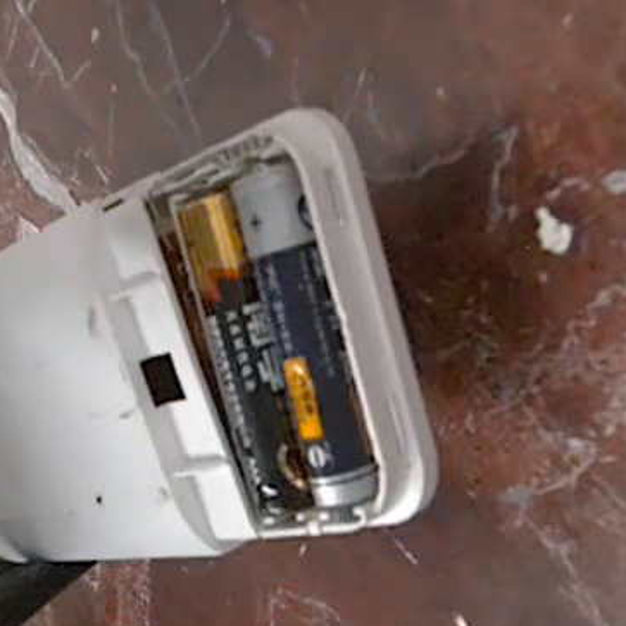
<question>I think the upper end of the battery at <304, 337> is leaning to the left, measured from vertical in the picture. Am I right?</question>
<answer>Yep</answer>
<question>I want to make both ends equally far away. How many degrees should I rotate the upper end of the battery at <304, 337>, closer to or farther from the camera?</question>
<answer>Turn it farther from the camera by 5°</answer>
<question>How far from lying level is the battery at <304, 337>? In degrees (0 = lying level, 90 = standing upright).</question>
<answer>6°</answer>
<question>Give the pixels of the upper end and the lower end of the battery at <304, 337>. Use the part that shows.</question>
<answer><261, 163> and <347, 510></answer>
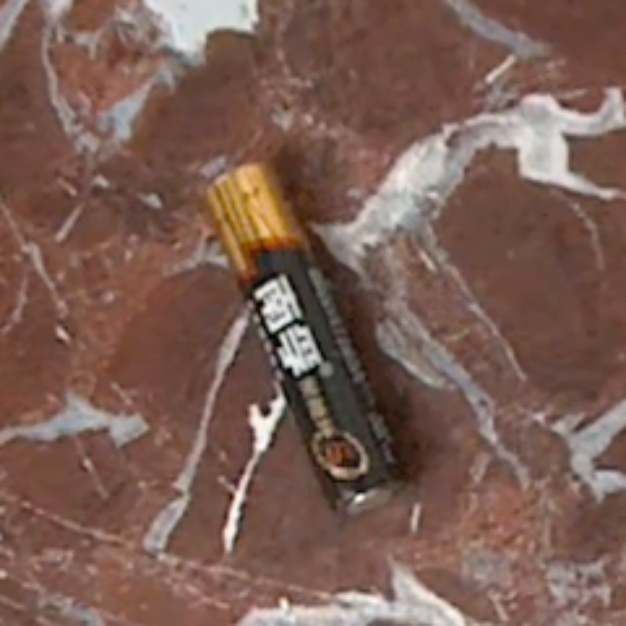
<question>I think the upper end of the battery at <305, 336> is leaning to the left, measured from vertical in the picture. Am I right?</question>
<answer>Yep</answer>
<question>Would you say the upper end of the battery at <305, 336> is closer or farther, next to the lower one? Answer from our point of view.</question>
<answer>Farther</answer>
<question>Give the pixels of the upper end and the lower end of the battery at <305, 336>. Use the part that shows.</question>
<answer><238, 165> and <370, 505></answer>
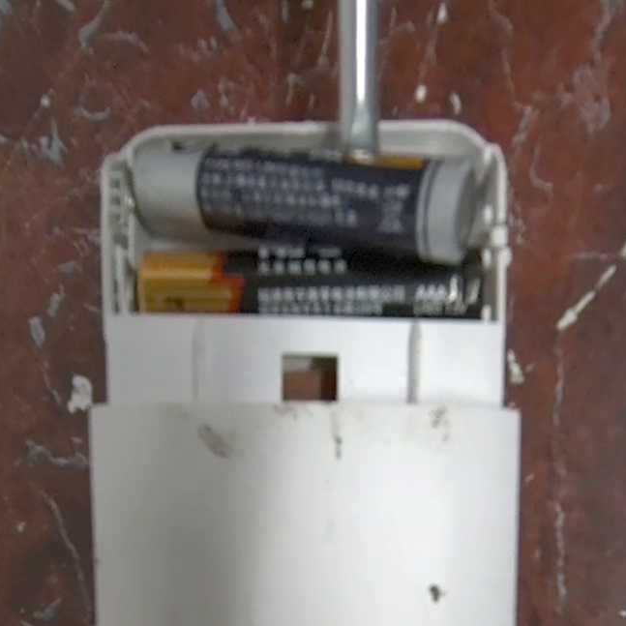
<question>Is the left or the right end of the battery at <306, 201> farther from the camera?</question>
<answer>The left end</answer>
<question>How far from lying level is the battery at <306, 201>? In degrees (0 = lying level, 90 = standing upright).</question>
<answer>6°</answer>
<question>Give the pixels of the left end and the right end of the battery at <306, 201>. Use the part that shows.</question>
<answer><132, 187> and <476, 216></answer>
